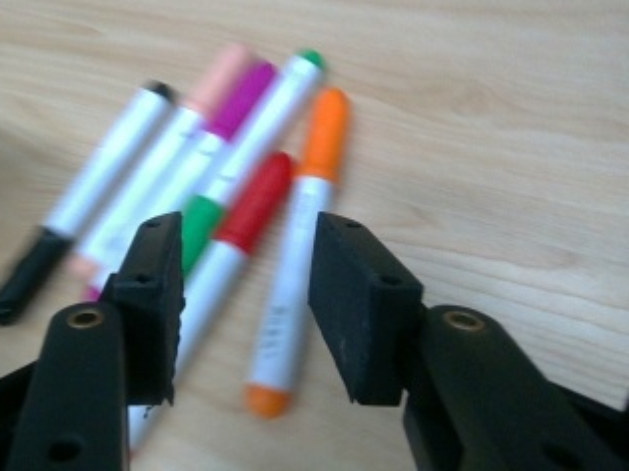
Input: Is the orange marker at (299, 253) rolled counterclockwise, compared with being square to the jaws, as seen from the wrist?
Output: Nope.
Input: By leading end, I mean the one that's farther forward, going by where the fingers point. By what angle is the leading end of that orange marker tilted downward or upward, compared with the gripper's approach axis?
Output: 53° up.
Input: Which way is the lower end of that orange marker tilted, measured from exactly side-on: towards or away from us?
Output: Towards.
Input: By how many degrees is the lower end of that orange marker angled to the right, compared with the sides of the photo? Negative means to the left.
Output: -12
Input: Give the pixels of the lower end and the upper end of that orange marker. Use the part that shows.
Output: (262, 416) and (334, 89)
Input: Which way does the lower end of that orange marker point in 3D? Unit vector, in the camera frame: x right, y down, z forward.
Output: x=-0.19, y=0.91, z=-0.37
